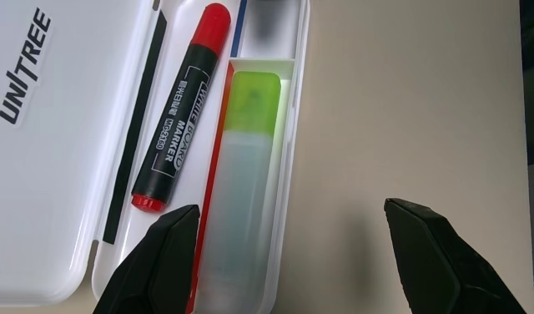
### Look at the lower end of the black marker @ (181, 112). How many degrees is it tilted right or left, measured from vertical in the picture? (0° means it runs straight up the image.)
left by 20°

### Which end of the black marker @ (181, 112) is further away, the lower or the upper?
the upper end

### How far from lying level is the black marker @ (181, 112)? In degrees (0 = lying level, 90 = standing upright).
0°

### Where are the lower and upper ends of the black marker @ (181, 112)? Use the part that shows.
(146, 210) and (221, 5)

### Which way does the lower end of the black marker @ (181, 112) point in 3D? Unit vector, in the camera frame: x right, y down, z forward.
[-0.25, 0.90, -0.37]

